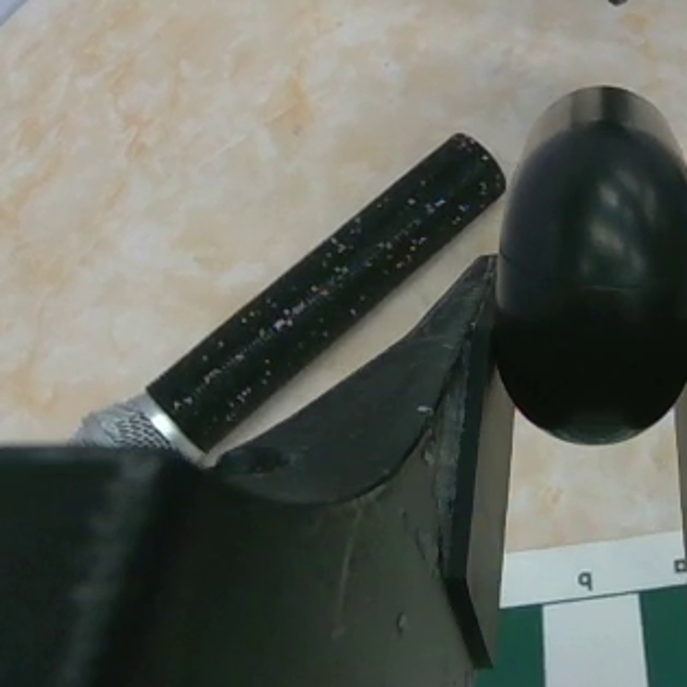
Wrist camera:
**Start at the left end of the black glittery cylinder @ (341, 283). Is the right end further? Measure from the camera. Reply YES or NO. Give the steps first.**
Ends: right (490, 154); left (176, 425)
Axis, left to right (right, down, forward): [0.73, -0.67, 0.13]
Result: YES

